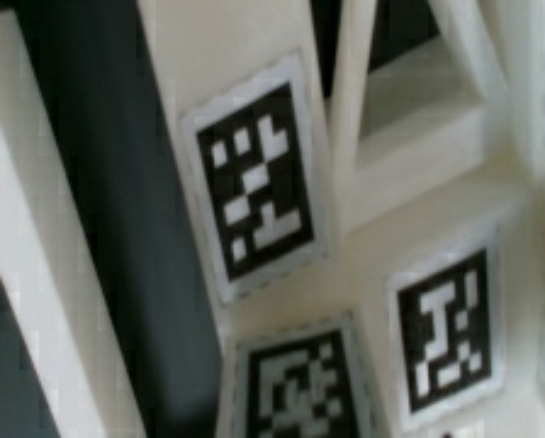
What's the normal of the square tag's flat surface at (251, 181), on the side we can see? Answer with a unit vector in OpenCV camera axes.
(0.03, 0.37, -0.93)

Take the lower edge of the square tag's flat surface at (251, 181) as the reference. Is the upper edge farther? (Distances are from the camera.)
no

